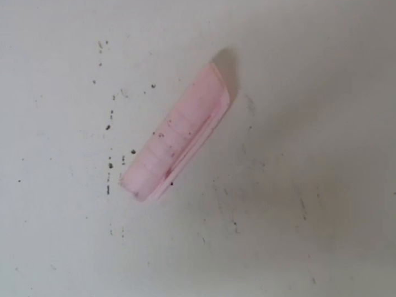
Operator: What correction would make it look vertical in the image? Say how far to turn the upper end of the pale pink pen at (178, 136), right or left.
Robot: turn it 36° left
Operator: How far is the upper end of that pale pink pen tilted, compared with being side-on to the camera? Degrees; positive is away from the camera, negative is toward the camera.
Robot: -9
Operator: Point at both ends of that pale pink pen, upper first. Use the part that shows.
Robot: (224, 73) and (133, 197)
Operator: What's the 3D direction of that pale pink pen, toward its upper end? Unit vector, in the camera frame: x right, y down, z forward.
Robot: (0.62, -0.77, -0.14)
